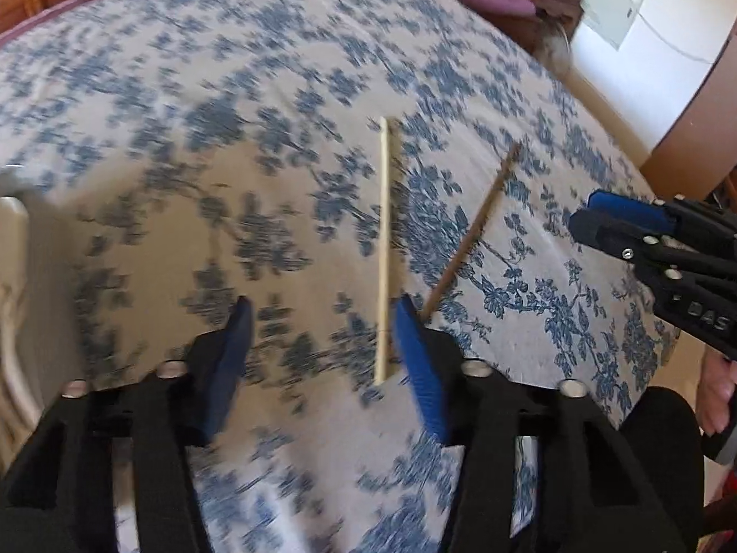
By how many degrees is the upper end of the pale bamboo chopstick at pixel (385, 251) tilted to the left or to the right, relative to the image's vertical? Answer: 1 degree right
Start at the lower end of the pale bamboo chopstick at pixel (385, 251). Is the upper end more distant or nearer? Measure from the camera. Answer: more distant
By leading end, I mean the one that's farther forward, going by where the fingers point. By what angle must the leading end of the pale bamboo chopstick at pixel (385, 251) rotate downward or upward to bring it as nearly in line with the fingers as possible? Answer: turn it 42 degrees down
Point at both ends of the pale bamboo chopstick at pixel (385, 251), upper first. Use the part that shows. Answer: (384, 117) and (379, 385)
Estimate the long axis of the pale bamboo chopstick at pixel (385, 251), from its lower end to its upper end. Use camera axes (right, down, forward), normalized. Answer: x=0.04, y=-0.92, z=0.40
